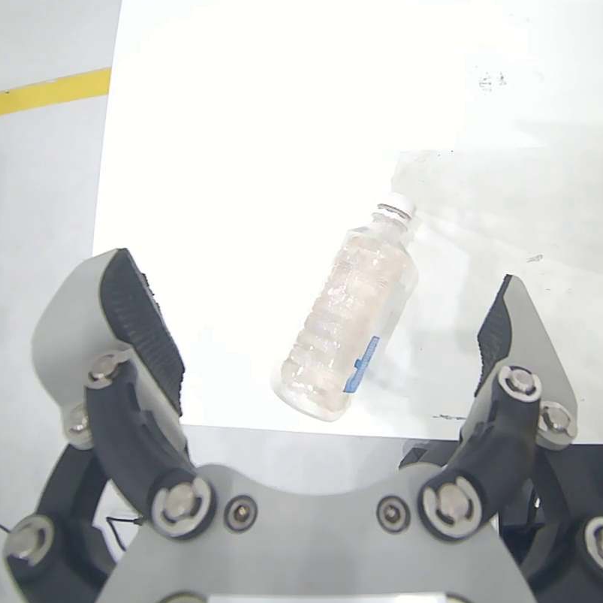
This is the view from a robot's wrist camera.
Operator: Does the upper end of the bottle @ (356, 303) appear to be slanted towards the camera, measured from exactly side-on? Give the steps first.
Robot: Ends: upper (403, 195); lower (306, 414)
Axis, lower to upper (right, down, forward): [0.43, -0.87, 0.22]
Result: no
